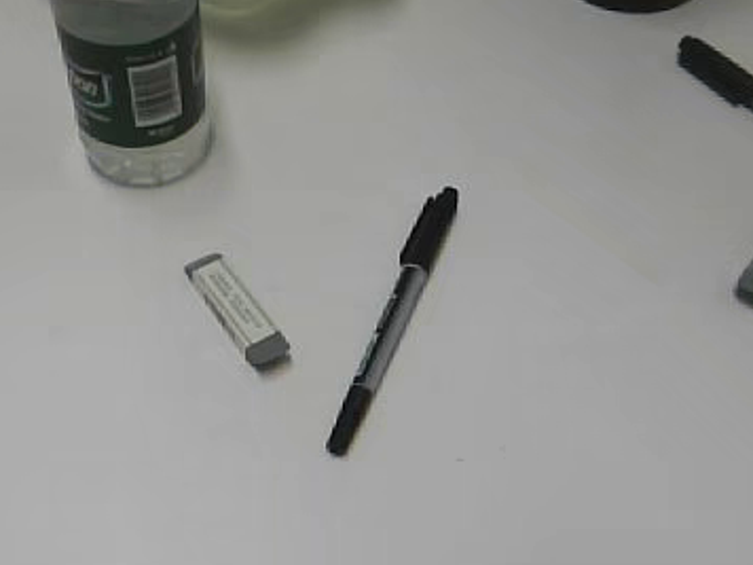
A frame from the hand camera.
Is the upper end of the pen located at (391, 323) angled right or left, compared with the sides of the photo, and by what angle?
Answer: 23° right.
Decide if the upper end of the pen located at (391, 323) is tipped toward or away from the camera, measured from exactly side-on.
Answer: Away.
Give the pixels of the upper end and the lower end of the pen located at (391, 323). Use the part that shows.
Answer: (449, 186) and (336, 455)
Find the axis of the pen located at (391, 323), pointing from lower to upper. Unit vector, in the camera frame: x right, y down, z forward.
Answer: x=0.31, y=-0.73, z=0.61
